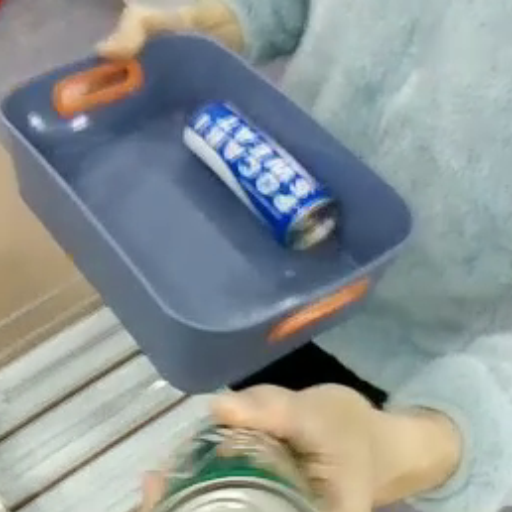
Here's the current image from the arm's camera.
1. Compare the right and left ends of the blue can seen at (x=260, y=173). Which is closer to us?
right
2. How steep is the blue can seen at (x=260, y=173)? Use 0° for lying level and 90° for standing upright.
0°
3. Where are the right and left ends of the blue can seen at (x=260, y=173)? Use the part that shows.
(x=325, y=237) and (x=193, y=111)
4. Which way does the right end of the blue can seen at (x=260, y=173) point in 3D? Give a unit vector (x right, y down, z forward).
(0.62, 0.67, -0.41)
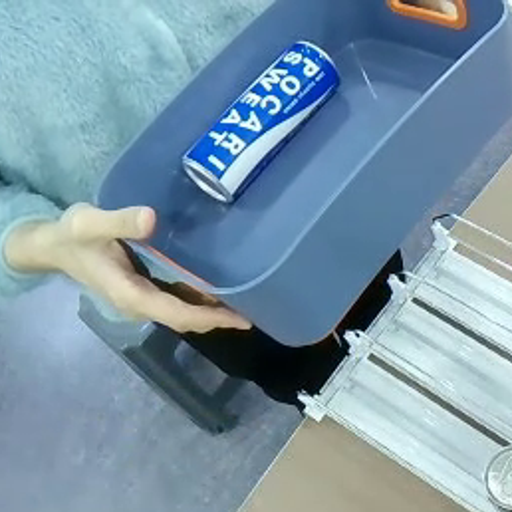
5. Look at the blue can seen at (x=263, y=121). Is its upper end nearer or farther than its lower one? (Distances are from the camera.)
farther
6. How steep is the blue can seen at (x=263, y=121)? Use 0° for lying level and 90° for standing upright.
3°
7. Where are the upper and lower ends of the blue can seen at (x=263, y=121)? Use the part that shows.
(x=329, y=57) and (x=200, y=187)
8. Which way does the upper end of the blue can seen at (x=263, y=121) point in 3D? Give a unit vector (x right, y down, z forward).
(0.63, -0.75, 0.21)
